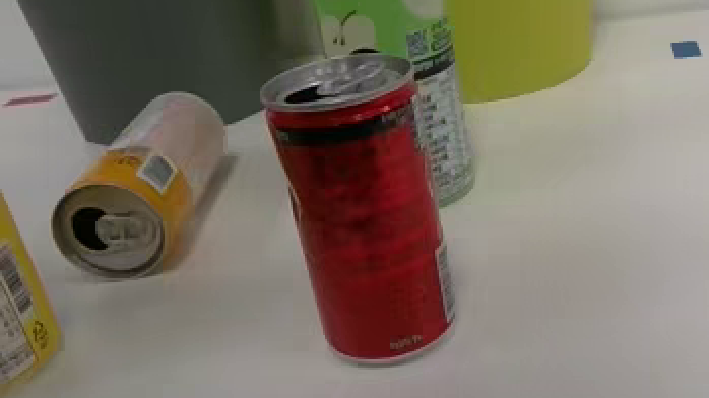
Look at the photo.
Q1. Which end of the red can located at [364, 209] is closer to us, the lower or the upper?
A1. the upper end

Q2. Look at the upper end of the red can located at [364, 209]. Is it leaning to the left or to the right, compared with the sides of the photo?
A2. to the left

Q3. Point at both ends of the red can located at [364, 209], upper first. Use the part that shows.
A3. [332, 57] and [397, 359]

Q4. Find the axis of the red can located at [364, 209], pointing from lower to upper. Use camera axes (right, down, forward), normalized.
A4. x=-0.19, y=-0.89, z=-0.42

